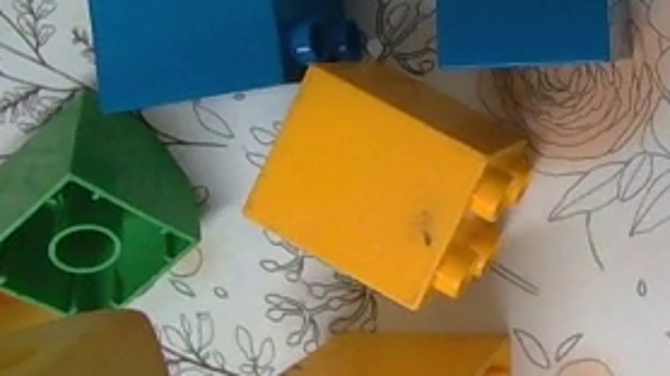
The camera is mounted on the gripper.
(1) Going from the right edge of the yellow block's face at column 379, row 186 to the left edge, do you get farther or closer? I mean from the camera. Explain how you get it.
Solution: Normal (right, down, forward): [-0.41, 0.14, -0.90]
Result: Farther.
